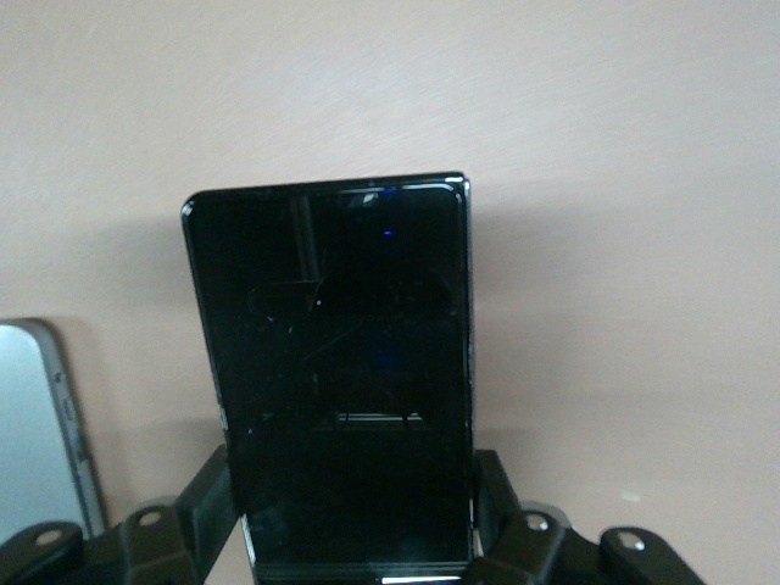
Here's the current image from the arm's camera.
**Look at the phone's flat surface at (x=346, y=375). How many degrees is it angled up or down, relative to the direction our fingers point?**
10° down.

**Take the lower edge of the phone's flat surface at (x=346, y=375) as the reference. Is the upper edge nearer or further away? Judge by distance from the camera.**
Nearer.

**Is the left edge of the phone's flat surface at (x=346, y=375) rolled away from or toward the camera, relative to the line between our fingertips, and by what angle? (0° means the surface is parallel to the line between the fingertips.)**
2° away.

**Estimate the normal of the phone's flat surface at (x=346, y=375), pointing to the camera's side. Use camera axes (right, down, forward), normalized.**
x=-0.03, y=0.28, z=-0.96

